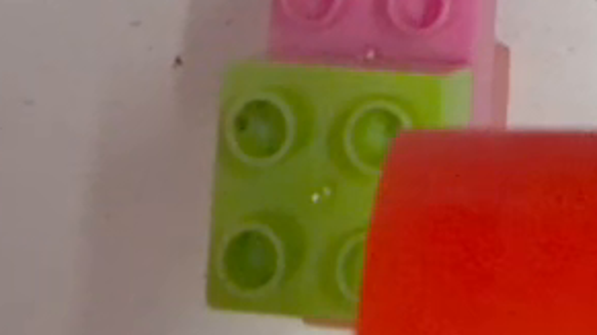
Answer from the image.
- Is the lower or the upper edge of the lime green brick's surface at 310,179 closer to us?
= upper
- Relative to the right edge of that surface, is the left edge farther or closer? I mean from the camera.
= farther
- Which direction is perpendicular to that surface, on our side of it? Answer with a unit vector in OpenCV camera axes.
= (-0.25, 0.14, -0.96)
